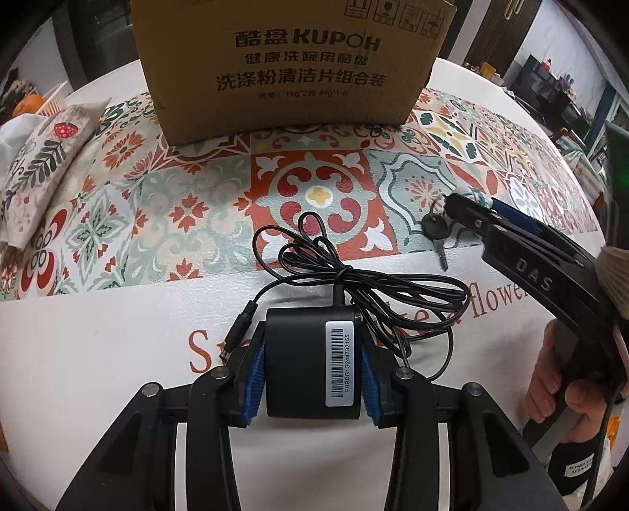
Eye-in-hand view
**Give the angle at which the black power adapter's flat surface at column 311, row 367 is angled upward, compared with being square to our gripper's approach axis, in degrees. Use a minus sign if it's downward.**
31

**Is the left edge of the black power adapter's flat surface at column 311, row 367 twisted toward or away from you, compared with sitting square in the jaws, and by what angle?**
away from me by 6°

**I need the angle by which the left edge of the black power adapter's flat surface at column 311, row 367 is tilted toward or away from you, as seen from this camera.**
away from me by 5°

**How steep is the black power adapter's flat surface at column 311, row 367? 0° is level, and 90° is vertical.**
13°

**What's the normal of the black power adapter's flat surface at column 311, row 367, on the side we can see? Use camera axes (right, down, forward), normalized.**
(-0.08, -0.32, -0.94)

